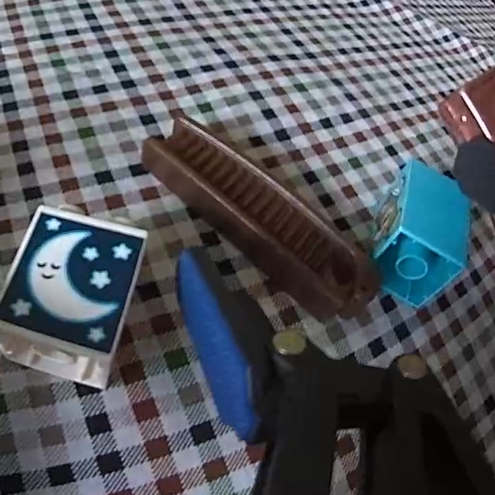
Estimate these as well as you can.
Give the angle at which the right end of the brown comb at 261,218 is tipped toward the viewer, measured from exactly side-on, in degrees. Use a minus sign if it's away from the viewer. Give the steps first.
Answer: Ends: right 362,310; left 155,128
Axis, left to right (right, down, forward): x=0.73, y=0.66, z=-0.15
Result: 11
